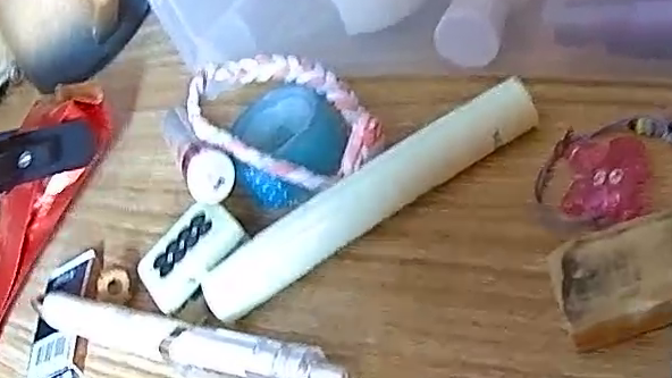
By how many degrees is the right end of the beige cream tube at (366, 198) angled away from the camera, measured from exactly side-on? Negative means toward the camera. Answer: -1
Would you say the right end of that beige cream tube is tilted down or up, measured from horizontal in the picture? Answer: Up
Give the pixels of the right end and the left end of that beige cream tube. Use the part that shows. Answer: (530, 95) and (211, 311)
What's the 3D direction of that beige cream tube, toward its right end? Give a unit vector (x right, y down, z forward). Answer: x=0.84, y=-0.54, z=-0.05
